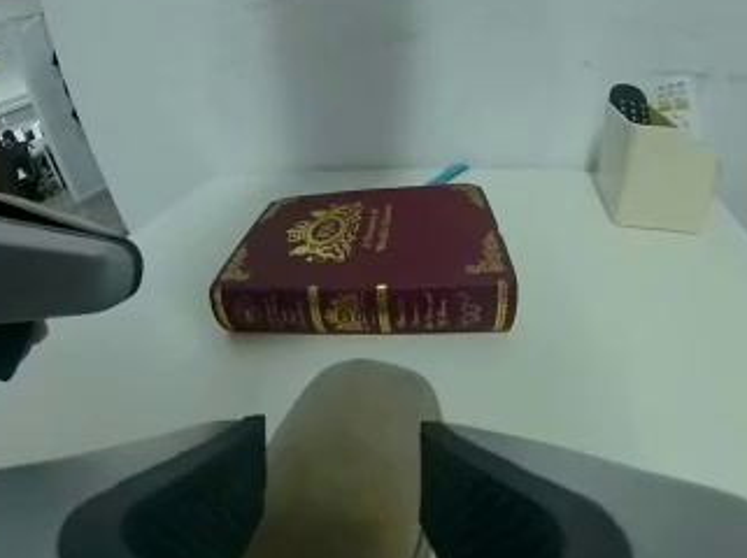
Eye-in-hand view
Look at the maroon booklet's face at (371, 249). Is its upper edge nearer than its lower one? No.
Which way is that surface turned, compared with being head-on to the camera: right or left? Left.
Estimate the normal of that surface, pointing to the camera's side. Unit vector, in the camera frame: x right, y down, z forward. x=-0.13, y=-0.77, z=-0.62
